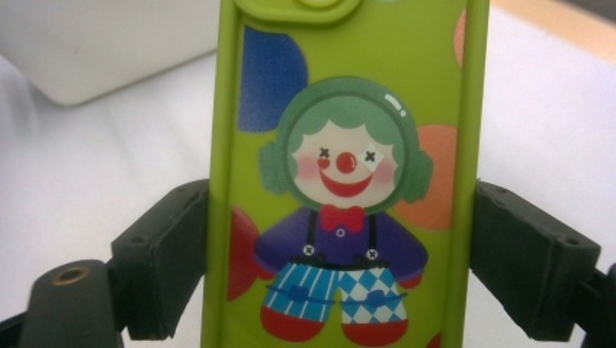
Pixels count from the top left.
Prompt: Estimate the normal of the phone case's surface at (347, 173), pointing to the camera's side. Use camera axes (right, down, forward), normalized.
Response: [-0.02, 0.03, -1.00]

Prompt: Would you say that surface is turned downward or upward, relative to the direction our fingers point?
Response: up

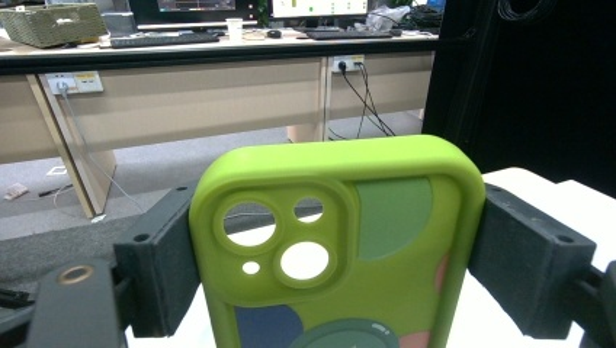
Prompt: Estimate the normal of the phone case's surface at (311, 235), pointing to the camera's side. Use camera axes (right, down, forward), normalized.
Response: [0.09, 0.34, -0.94]

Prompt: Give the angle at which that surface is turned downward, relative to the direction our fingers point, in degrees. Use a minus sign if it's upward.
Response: 2

